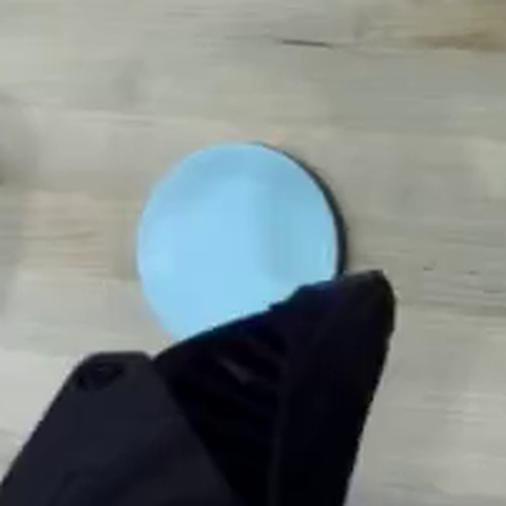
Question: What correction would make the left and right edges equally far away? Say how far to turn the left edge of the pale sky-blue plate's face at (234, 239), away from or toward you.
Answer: turn it toward me by 31°

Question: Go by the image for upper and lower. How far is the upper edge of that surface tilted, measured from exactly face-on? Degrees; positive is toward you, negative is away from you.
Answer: 1

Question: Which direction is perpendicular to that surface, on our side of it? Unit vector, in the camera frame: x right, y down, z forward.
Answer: x=-0.50, y=0.02, z=-0.87

